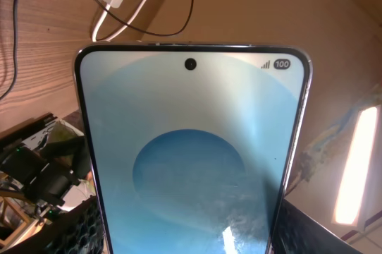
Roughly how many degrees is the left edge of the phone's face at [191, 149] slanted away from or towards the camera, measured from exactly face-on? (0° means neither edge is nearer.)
away by 2°
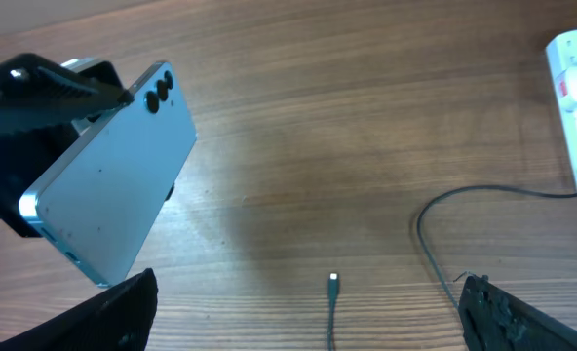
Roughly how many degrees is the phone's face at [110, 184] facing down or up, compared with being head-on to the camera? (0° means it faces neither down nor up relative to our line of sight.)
up by 2°
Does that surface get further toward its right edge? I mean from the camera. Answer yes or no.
yes
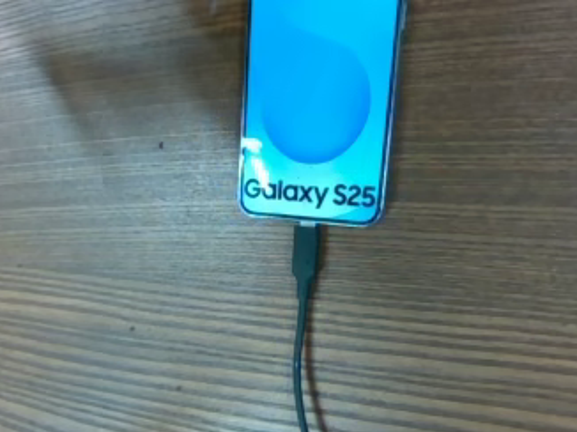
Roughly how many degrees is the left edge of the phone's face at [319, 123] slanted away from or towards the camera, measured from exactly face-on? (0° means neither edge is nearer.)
away by 20°
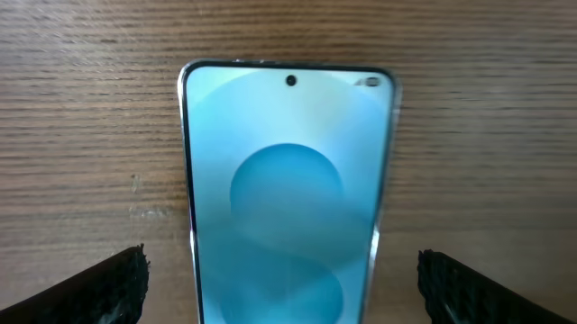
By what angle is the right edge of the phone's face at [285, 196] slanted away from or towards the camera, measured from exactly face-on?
away by 3°
